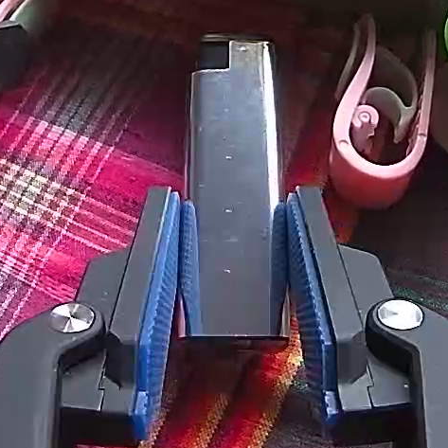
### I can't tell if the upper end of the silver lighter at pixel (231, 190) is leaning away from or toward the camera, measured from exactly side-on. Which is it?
away from the camera

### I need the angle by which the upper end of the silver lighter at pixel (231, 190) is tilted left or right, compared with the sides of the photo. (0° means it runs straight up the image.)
0 deg

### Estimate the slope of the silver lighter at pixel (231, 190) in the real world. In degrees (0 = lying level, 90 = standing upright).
1 deg

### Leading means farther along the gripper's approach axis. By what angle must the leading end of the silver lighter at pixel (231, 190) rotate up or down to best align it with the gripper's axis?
turn it down by 38 deg

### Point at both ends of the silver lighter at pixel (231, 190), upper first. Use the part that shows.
(231, 35) and (230, 344)

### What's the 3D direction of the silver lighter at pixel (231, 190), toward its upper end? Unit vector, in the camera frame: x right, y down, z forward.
[0.01, -0.93, 0.36]

